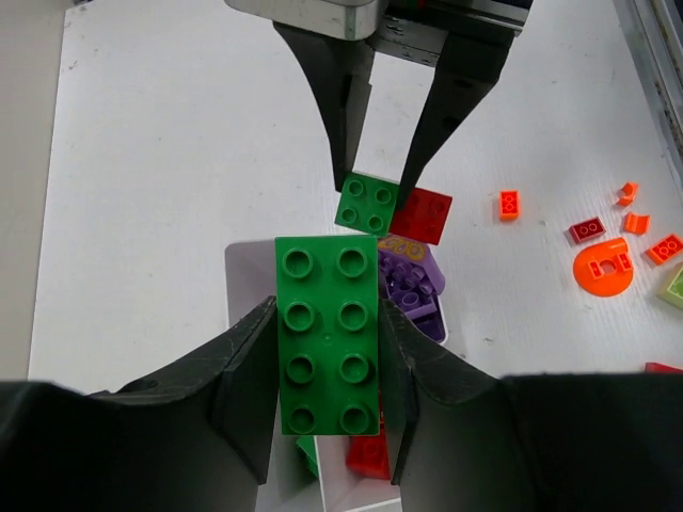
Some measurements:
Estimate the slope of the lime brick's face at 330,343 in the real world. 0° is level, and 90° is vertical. 17 deg
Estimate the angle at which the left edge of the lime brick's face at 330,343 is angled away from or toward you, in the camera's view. 5 deg away from me
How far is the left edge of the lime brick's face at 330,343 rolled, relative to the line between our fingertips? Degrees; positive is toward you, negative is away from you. -3
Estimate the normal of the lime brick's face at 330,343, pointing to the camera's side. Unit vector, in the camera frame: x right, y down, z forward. [-0.06, -0.03, -1.00]
